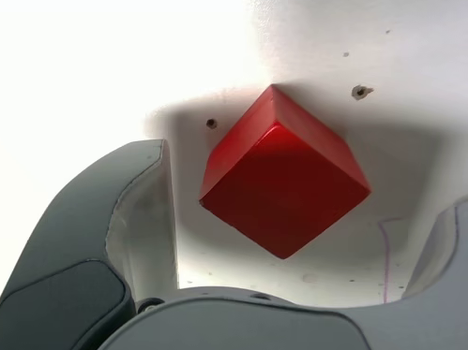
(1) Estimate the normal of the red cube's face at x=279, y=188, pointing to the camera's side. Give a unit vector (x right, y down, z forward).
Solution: x=-0.01, y=0.43, z=-0.90
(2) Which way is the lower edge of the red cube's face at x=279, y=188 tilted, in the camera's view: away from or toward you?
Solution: Away.
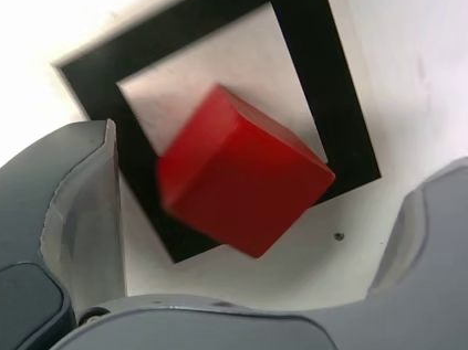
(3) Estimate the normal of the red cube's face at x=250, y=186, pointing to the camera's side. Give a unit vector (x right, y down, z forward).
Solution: x=0.20, y=0.49, z=-0.85
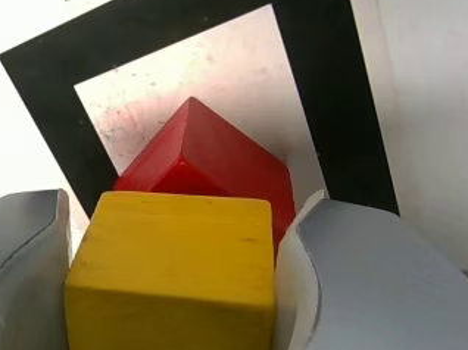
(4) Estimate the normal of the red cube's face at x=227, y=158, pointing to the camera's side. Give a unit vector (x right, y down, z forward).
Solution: x=0.65, y=-0.65, z=-0.40
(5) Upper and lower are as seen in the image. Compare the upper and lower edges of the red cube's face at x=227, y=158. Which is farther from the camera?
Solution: Upper.
